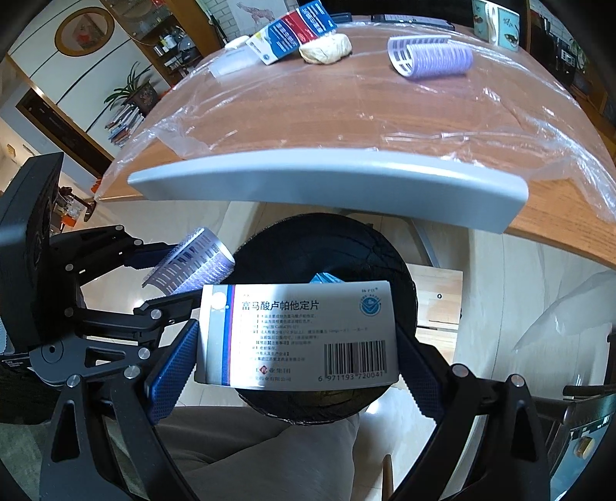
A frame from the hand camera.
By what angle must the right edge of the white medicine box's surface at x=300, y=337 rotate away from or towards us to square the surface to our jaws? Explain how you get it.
Normal (right, down, forward): [-0.03, -0.47, -0.88]
Line between the fingertips: [1.00, 0.00, 0.05]
Result: turn it 4° away from us
